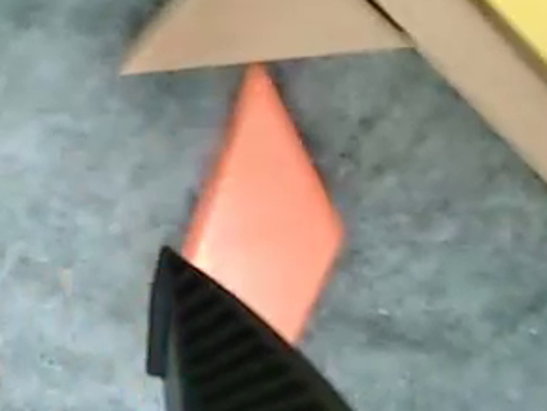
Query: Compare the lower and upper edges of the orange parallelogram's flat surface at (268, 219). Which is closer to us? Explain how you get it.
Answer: Normal (right, down, forward): [0.24, 0.40, -0.88]
Result: upper
